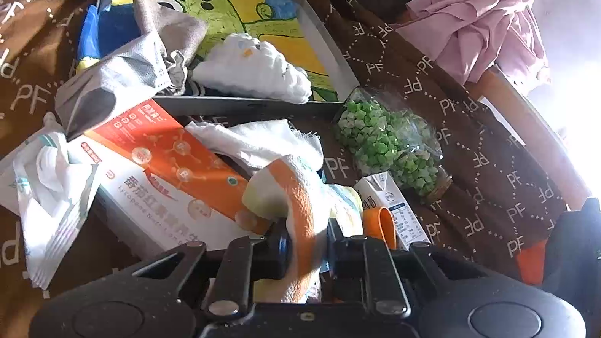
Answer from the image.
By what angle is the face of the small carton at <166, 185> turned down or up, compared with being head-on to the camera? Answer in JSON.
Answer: {"direction": "up", "degrees": 34}
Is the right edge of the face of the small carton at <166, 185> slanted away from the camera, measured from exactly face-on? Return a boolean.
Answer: True
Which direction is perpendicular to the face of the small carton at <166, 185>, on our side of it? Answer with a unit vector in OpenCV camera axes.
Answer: [0.52, -0.60, -0.61]
